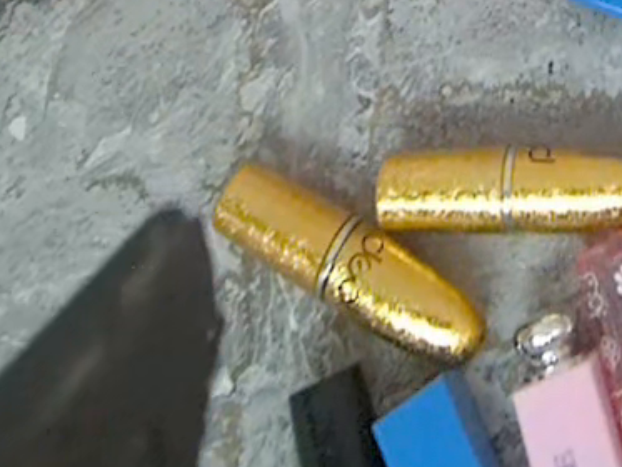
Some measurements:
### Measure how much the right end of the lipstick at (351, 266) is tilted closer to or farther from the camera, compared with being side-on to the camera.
closer by 15°

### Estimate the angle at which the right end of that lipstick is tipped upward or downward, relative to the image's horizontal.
down by 31°

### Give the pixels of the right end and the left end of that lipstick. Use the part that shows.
(480, 345) and (223, 188)

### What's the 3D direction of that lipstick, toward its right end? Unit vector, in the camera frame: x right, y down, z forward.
(0.83, 0.48, -0.29)

